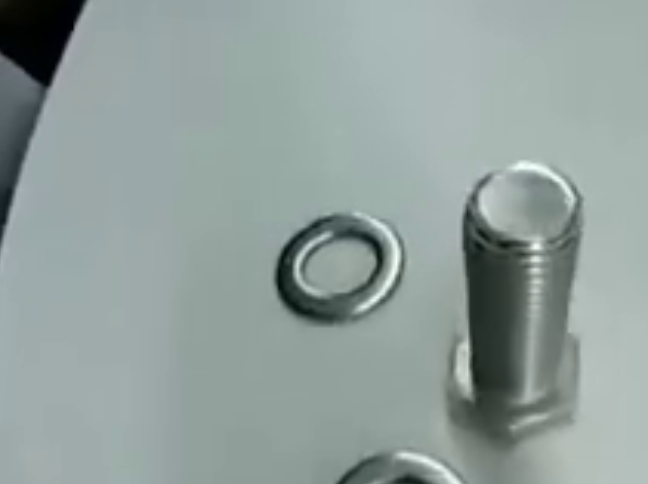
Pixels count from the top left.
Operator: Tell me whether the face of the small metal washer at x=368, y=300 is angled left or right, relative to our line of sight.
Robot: Left
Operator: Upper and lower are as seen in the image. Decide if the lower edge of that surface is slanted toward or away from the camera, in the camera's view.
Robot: Toward the camera
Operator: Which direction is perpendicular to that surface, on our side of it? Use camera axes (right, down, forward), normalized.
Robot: [-0.22, -0.62, -0.75]
